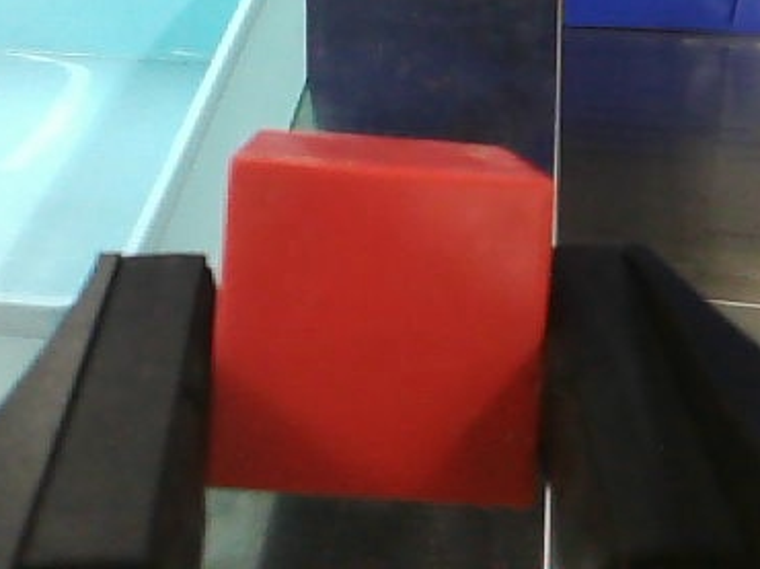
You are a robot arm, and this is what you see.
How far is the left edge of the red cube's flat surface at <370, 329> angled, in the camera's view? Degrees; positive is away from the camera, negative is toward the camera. -3
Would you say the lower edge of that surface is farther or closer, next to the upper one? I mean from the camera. farther
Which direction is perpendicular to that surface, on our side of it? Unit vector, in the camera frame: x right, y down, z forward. (0.05, 0.40, -0.92)
